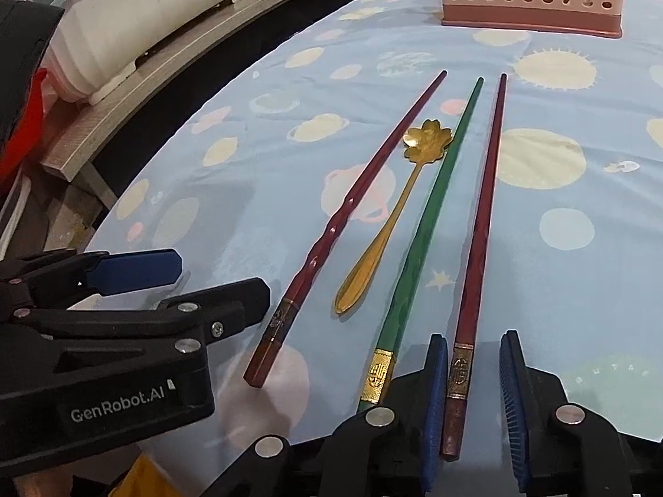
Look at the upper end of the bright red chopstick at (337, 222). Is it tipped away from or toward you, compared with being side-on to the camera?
away from me
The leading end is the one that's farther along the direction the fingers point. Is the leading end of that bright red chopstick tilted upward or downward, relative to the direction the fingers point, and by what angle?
upward by 41 degrees
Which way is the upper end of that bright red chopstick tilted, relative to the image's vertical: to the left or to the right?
to the right
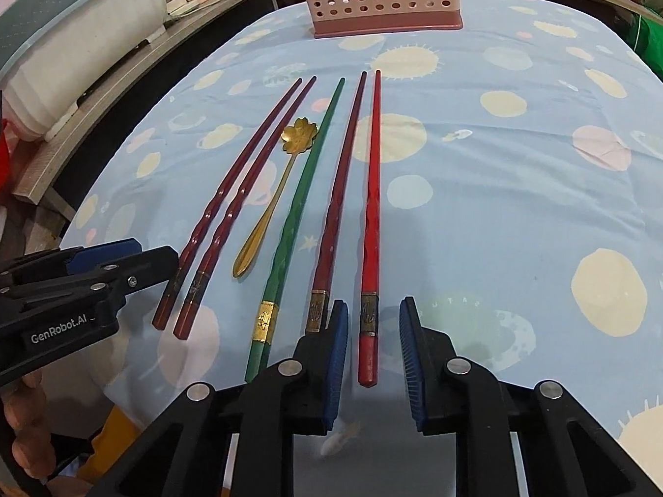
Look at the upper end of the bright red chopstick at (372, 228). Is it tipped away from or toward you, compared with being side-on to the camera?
away from me
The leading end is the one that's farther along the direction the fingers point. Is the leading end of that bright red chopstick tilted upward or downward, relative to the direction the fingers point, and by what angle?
upward by 42 degrees
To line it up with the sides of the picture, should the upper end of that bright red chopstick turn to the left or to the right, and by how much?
turn it to the left by 2 degrees
